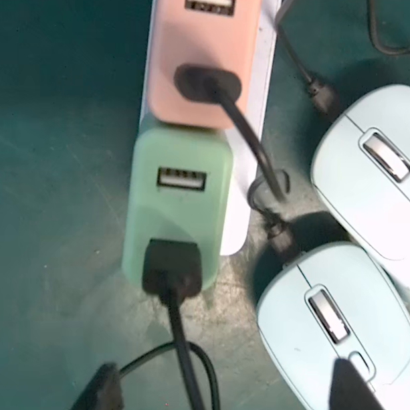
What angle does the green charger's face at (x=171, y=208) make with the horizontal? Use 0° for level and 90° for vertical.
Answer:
7°
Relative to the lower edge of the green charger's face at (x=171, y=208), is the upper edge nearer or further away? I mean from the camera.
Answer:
nearer
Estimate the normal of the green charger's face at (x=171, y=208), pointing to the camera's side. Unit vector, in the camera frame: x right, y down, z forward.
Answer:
[-0.03, 0.38, -0.93]
